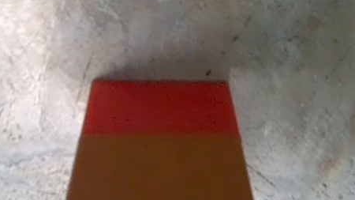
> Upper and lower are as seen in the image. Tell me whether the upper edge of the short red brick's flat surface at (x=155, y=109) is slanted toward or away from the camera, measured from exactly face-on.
Away
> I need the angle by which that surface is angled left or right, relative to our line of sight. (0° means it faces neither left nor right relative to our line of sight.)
3° right
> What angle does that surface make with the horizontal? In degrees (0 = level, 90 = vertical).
84°
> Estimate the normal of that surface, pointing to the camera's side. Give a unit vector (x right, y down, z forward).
x=0.05, y=-0.78, z=-0.63
